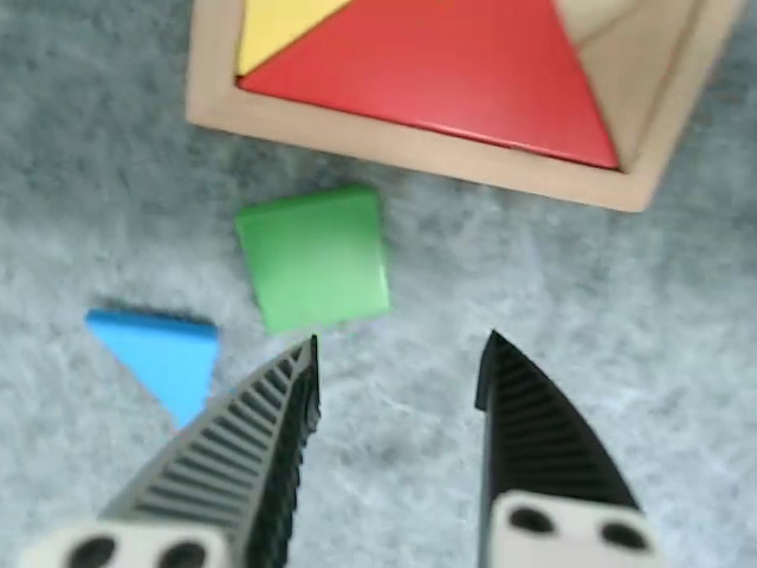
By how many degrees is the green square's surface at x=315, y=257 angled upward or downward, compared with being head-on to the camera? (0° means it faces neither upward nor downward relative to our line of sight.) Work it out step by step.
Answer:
Normal (right, down, forward): x=0.16, y=0.44, z=-0.88
Result: down by 24 degrees
